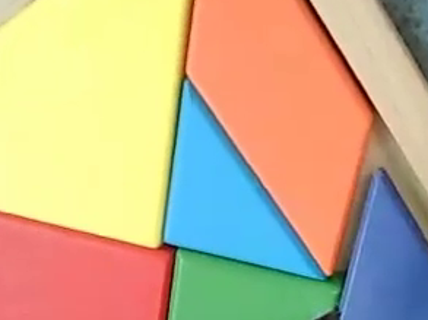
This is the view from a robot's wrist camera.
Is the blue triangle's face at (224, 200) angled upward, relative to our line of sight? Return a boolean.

false

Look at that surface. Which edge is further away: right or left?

left

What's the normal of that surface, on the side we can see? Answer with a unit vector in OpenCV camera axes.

(-0.27, 0.31, -0.91)

